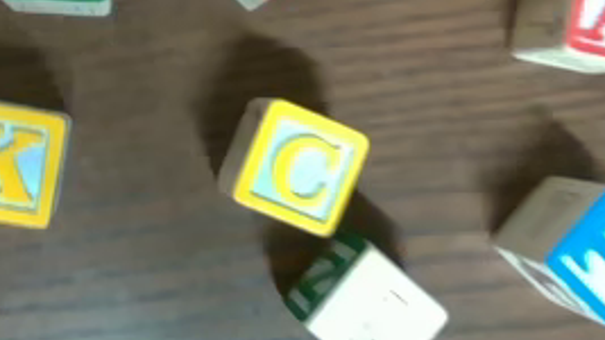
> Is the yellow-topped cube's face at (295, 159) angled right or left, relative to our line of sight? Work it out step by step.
Normal (right, down, forward): x=0.25, y=0.13, z=-0.96
Result: right
